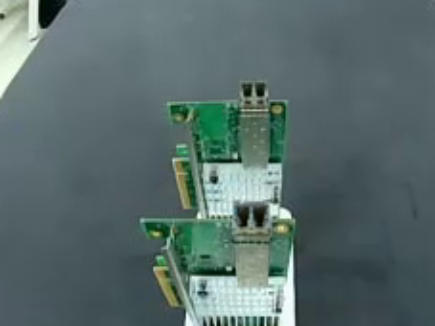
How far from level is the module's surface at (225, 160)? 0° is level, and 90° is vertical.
86 degrees
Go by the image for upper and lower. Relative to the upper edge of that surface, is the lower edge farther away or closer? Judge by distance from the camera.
farther away
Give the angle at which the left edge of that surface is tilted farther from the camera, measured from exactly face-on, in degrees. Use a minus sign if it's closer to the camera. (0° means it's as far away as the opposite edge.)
10
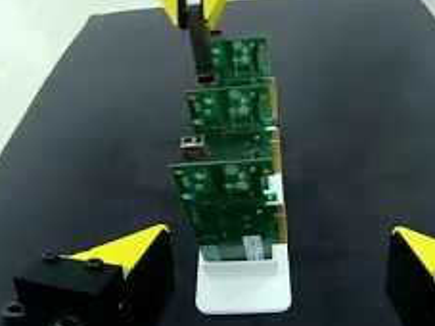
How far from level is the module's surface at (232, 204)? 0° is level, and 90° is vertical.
88 degrees
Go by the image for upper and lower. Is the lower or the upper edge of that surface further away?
lower
